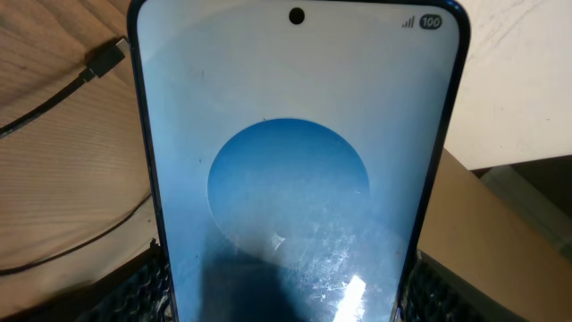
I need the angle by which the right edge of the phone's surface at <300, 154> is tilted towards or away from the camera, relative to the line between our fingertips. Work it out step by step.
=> Normal (right, down, forward): x=-0.04, y=0.35, z=-0.94
Line between the fingertips: x=1.00, y=0.01, z=-0.01
Result: 2 degrees towards.
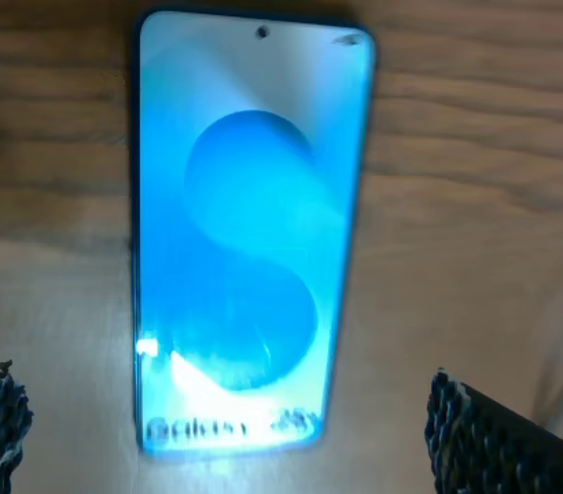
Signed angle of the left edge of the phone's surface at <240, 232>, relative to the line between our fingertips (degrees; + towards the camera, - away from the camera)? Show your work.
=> Normal (right, down, forward): x=0.31, y=0.32, z=-0.90
Line between the fingertips: x=0.99, y=0.01, z=0.11
Result: 12
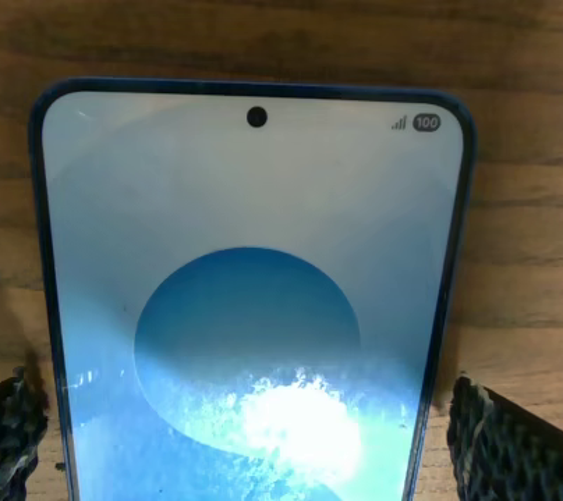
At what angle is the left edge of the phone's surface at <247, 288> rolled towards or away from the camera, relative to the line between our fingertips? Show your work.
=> Normal (right, down, forward): x=0.14, y=0.28, z=-0.95
Line between the fingertips: x=1.00, y=0.01, z=0.07
Result: 4 degrees towards.
